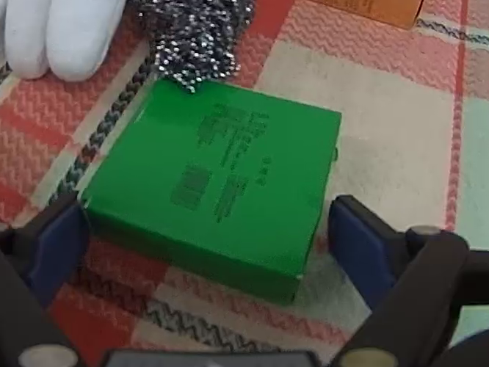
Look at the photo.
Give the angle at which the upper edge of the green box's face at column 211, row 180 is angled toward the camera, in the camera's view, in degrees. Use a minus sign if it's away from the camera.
-33

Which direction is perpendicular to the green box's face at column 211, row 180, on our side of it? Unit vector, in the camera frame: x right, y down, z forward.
x=0.06, y=-0.53, z=-0.84

